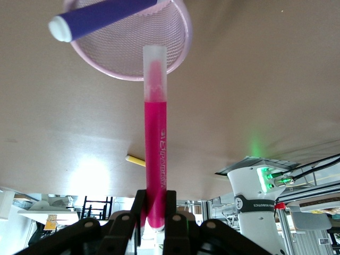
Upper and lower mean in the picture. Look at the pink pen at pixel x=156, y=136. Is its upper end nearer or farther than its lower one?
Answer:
Nearer.
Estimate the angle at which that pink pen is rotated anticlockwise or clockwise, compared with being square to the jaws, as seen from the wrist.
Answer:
1 degree clockwise.
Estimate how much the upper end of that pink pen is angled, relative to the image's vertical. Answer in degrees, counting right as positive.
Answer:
0
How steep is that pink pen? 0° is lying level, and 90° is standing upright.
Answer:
48 degrees.
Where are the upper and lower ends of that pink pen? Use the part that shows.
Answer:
x=155, y=45 and x=156, y=230
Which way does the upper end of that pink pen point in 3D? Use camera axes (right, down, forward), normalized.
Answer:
[0.01, -0.98, -0.22]
